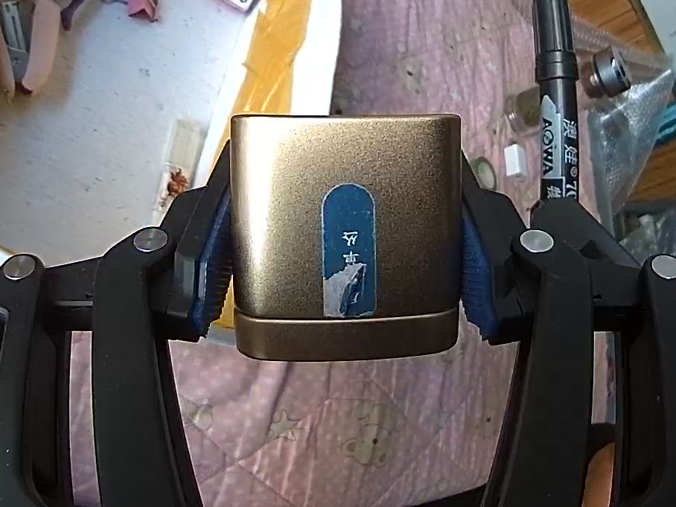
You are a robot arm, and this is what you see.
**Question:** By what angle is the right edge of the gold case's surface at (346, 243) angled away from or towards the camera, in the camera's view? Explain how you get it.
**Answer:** Normal (right, down, forward): [0.01, 0.28, -0.96]
Result: 2 degrees away

